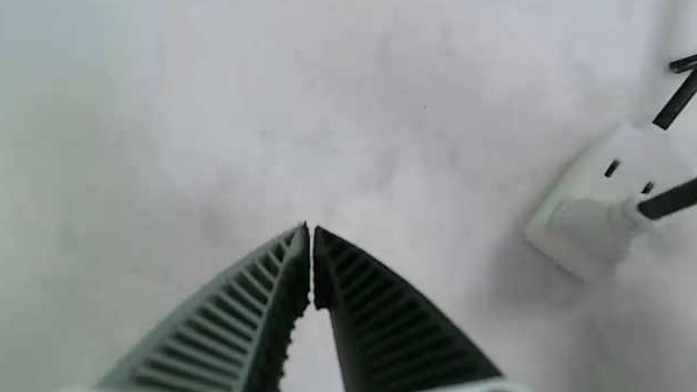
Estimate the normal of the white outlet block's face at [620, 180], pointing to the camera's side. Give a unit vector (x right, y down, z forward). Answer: (-0.03, -0.16, -0.99)
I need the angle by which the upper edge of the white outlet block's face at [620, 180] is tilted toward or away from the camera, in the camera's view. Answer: Away by 12°.
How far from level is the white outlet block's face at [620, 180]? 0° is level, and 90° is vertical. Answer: 3°.
